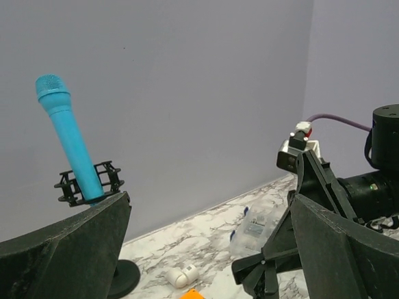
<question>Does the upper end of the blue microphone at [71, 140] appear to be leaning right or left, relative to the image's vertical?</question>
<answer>left</answer>
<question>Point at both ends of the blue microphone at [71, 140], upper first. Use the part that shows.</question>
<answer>[45, 75] and [95, 198]</answer>
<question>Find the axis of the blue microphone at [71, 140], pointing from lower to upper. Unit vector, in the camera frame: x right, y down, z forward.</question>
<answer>[-0.36, -0.93, 0.05]</answer>
